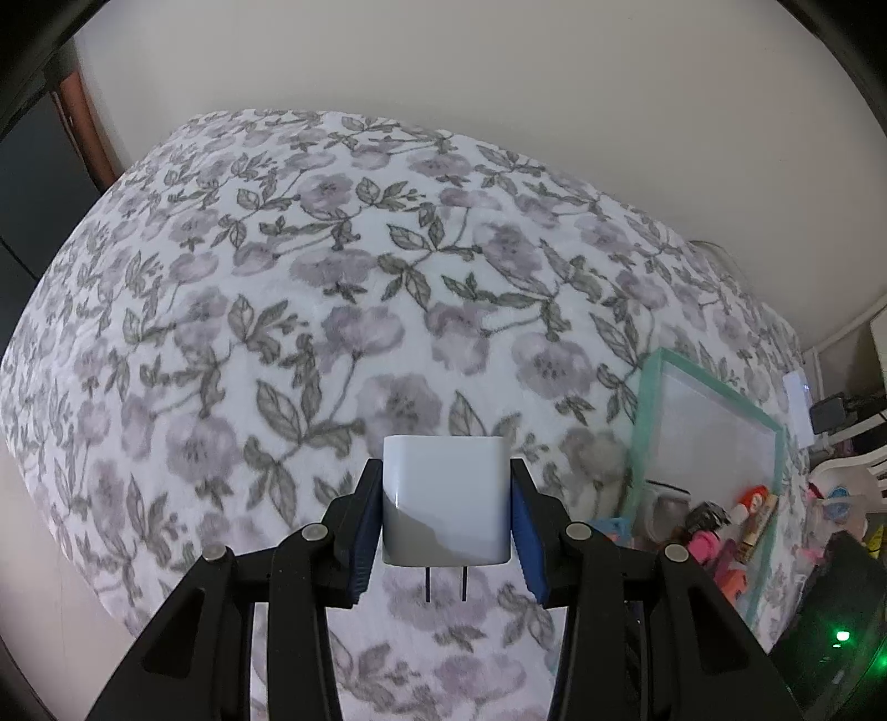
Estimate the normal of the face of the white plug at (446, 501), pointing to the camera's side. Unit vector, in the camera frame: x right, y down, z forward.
x=0.02, y=-0.40, z=-0.92
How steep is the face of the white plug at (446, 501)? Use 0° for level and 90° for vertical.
5 degrees
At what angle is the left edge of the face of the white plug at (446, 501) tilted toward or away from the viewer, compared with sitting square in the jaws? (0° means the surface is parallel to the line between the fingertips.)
0 degrees
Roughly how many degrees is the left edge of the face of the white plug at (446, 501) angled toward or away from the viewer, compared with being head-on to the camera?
2 degrees toward the viewer
